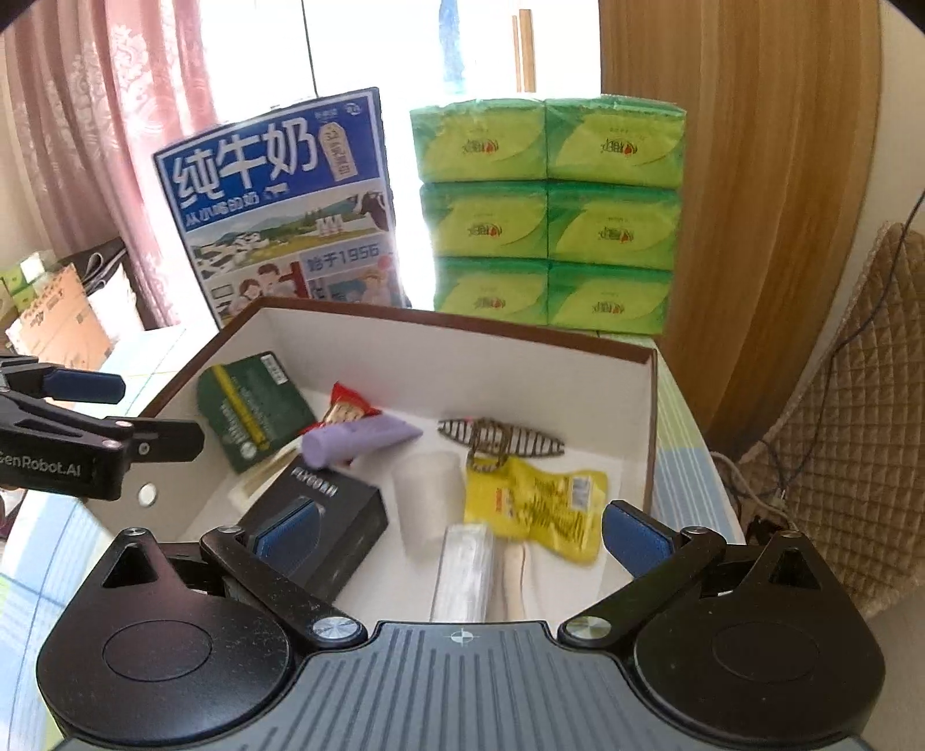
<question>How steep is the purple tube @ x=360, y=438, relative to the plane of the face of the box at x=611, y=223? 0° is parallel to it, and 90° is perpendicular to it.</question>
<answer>55°</answer>
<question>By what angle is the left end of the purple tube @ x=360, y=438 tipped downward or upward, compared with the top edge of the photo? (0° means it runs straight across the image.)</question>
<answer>14° down</answer>
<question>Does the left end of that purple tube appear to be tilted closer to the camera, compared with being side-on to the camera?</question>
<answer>yes</answer>
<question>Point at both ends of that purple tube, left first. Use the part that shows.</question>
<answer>x=301, y=453 and x=420, y=422</answer>
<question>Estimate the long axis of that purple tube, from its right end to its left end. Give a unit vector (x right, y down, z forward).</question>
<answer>x=-0.51, y=0.06, z=-0.86</answer>
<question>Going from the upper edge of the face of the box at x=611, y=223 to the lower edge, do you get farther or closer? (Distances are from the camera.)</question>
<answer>farther</answer>
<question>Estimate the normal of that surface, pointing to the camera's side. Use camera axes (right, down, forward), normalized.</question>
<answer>x=-0.24, y=0.59, z=-0.77</answer>
